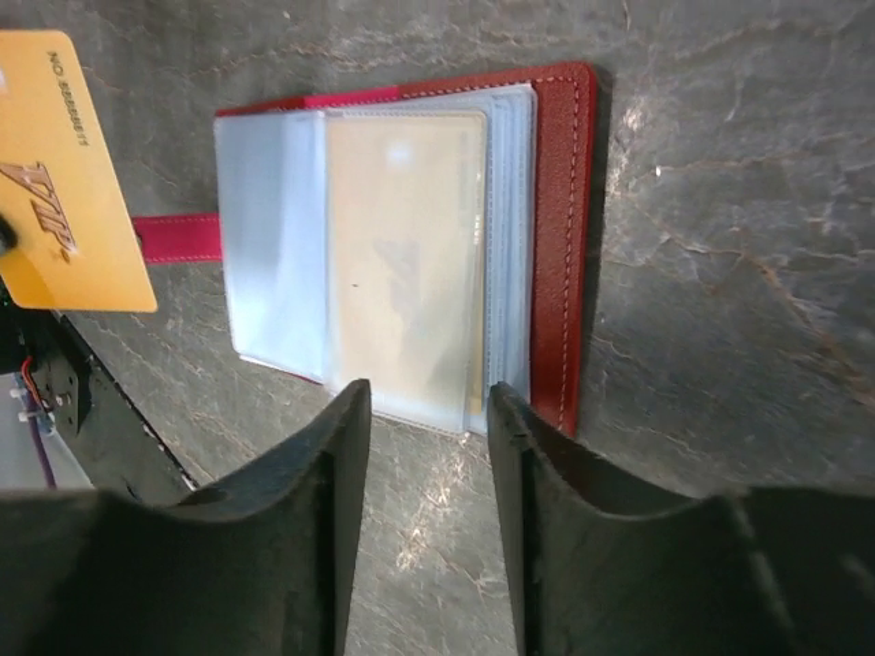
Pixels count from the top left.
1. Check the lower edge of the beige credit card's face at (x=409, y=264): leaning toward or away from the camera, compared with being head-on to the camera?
away from the camera
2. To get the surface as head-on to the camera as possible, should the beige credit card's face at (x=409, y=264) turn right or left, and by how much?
turn it 39 degrees right
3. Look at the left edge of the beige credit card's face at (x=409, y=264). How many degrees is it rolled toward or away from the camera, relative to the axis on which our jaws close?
36 degrees away from the camera
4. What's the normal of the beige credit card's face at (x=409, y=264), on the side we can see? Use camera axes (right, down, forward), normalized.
x=-0.58, y=0.21, z=-0.79
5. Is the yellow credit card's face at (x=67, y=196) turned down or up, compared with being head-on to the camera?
down
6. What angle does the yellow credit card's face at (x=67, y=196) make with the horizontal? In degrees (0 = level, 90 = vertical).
31 degrees
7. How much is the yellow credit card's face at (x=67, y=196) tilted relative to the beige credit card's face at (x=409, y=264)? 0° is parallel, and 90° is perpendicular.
30 degrees
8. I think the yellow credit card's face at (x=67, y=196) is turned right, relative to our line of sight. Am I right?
no
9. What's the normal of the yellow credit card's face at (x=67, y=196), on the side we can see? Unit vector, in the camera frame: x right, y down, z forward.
x=-0.15, y=0.47, z=-0.87
